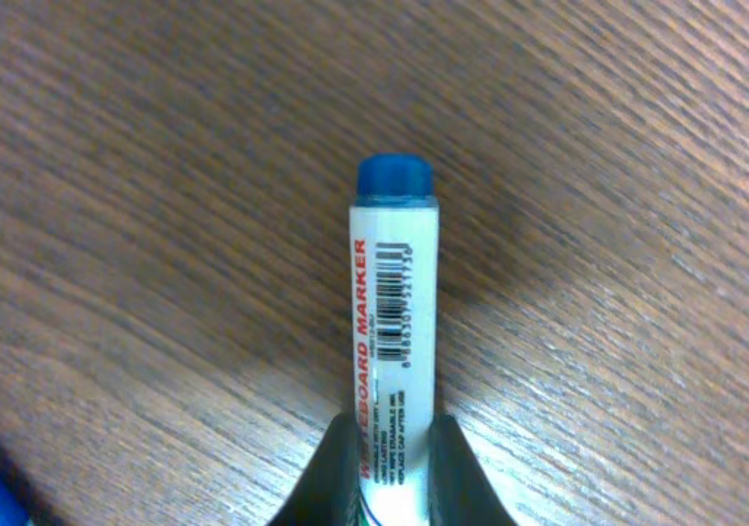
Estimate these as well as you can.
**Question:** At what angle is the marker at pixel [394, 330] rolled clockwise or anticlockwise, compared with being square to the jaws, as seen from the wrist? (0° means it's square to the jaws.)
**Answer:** 1° anticlockwise

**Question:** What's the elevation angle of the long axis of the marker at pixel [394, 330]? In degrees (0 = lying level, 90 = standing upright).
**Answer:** 8°

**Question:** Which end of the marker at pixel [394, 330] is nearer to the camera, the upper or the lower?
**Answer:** upper

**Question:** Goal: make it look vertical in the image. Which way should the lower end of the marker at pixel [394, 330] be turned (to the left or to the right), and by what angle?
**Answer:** turn it 1° left

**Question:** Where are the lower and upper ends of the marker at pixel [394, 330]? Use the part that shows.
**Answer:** [396, 525] and [392, 154]

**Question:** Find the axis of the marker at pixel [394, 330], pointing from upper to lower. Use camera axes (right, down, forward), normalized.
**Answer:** (0.02, 0.96, 0.28)

